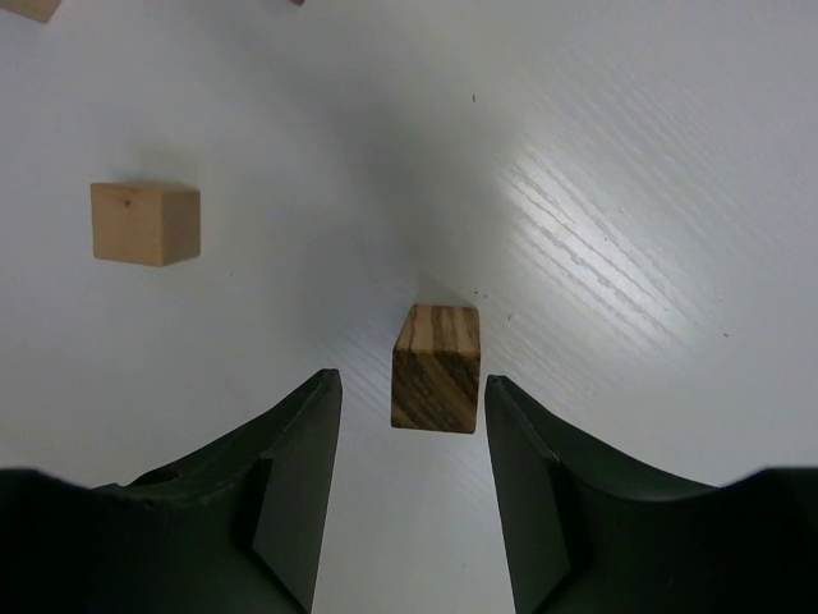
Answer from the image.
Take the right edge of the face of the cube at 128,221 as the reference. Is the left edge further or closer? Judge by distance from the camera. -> Further
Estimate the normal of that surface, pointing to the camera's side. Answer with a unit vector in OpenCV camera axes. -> x=-0.10, y=0.24, z=-0.97
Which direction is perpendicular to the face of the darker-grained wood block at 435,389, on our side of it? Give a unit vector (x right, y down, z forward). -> x=-0.12, y=0.23, z=-0.97
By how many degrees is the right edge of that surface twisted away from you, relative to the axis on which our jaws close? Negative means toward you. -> -6
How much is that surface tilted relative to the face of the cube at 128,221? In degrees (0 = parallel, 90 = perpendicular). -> 1 deg
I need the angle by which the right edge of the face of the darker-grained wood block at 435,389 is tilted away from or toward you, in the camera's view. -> Toward by 4 deg
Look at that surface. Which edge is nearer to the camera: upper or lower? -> Upper
